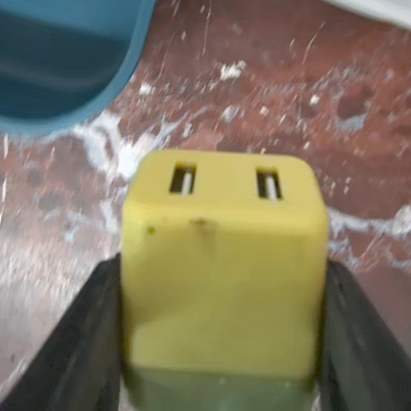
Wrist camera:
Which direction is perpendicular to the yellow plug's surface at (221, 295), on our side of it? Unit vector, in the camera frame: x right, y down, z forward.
x=-0.04, y=0.45, z=-0.89
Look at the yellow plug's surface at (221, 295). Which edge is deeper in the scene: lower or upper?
lower
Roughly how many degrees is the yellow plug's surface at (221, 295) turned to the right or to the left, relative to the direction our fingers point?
0°
